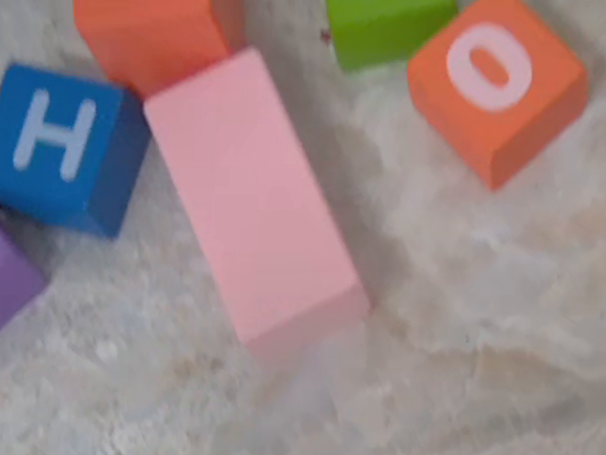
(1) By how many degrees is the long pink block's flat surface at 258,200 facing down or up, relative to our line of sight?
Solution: 29° up
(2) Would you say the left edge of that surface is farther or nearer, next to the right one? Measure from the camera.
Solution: farther
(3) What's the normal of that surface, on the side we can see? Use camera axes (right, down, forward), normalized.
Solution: x=-0.25, y=-0.44, z=-0.86
